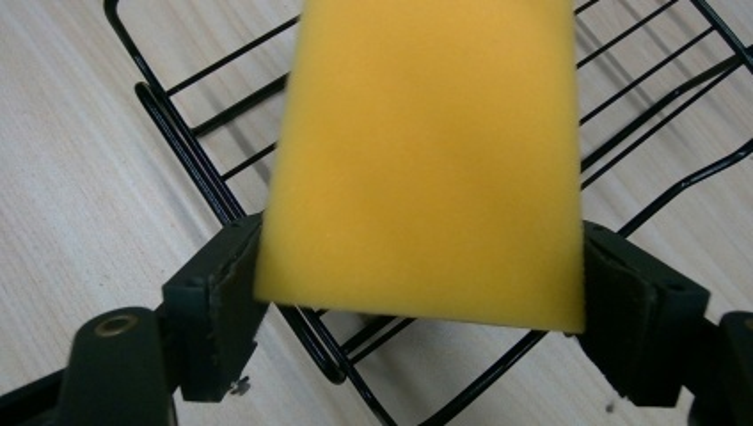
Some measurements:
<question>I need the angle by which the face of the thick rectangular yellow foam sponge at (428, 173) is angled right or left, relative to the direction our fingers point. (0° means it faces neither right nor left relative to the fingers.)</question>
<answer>2° left</answer>
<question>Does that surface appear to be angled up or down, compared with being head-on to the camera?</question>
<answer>up</answer>
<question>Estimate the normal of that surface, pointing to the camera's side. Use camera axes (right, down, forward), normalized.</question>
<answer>[-0.03, -0.09, -1.00]</answer>
